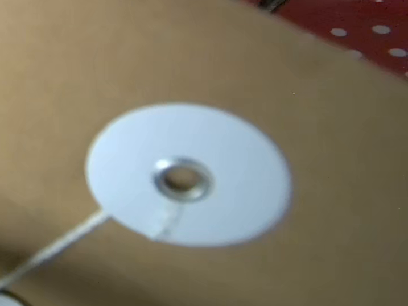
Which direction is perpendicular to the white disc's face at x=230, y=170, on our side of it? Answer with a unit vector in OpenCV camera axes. (0.20, 0.54, -0.82)
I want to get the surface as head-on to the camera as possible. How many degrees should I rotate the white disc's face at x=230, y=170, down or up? Turn it 35° up
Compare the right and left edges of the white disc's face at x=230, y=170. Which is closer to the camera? The left edge
